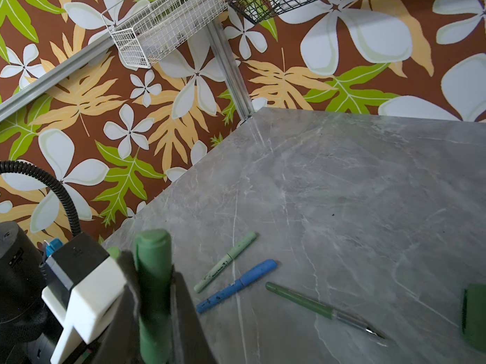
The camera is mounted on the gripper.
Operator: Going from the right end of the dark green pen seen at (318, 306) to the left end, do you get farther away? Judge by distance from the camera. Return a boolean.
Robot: true
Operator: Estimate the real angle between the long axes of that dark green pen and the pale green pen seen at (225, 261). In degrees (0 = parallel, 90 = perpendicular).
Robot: 68 degrees
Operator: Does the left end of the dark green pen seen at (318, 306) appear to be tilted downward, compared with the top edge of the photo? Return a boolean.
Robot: false
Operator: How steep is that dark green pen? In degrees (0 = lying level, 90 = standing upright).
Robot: 1 degree
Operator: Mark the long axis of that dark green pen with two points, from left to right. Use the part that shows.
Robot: (265, 284) and (386, 335)
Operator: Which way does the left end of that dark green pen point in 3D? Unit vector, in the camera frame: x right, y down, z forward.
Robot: (-0.86, -0.06, 0.51)
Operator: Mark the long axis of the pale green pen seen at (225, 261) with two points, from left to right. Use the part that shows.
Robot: (195, 291) and (254, 232)
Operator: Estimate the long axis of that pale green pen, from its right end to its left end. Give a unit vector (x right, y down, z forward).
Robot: (-0.69, 0.64, -0.35)
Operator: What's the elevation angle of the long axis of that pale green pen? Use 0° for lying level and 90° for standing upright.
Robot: 1 degree
